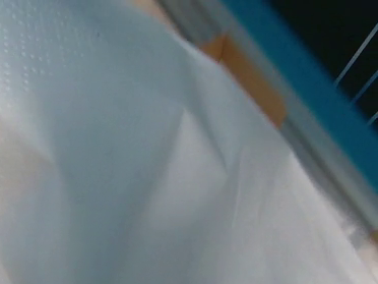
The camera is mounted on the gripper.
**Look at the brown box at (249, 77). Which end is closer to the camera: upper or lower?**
Lower

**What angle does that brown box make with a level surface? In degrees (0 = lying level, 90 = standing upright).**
7°

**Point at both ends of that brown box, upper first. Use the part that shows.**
(212, 35) and (287, 119)

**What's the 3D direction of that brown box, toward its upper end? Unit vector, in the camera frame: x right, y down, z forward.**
(-0.62, -0.76, 0.20)

